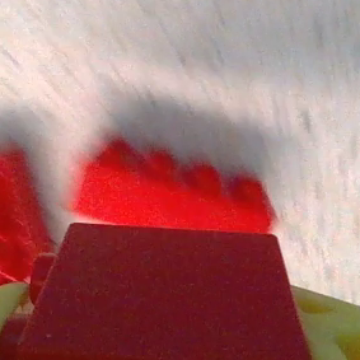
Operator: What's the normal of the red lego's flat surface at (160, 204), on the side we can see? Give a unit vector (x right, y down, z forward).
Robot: [-0.03, 0.23, -0.97]
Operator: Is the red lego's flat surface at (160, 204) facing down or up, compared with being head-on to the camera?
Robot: down
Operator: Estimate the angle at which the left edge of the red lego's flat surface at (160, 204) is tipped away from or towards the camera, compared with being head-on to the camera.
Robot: 4° away
